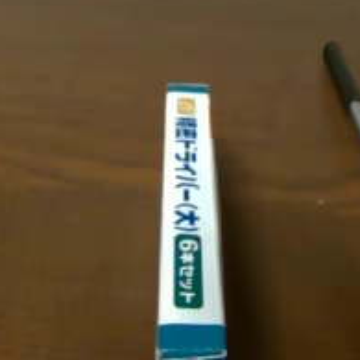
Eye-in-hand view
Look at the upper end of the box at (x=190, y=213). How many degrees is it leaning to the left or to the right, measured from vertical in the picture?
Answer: 1° left
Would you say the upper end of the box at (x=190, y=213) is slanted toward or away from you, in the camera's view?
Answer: away
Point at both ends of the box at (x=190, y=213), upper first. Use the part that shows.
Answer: (x=188, y=83) and (x=193, y=359)
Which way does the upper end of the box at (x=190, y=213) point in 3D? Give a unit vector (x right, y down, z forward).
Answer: x=0.00, y=-0.68, z=0.74
